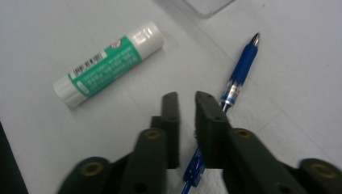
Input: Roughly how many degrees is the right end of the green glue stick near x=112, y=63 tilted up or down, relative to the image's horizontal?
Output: 36° up
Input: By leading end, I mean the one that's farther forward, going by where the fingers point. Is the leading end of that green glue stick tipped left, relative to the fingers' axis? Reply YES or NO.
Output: NO
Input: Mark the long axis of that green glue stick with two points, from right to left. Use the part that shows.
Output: x=158, y=29 and x=62, y=99
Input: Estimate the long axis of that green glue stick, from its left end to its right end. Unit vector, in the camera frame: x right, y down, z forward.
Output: [0.78, -0.62, 0.12]
